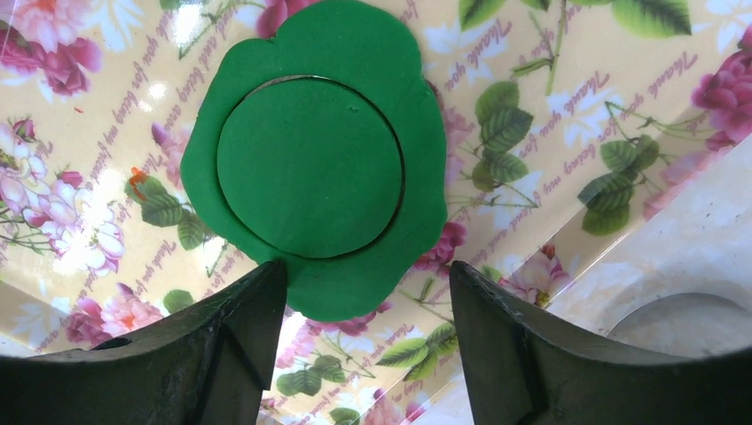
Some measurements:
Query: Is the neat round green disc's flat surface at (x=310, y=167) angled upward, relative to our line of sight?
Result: No
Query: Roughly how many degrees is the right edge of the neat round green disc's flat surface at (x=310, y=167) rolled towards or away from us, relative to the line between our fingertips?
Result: 3 degrees towards
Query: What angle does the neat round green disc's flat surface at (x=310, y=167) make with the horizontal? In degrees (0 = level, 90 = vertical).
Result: 1 degree
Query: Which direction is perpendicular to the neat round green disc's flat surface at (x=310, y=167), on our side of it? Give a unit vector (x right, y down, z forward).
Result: [-0.05, 0.40, -0.91]
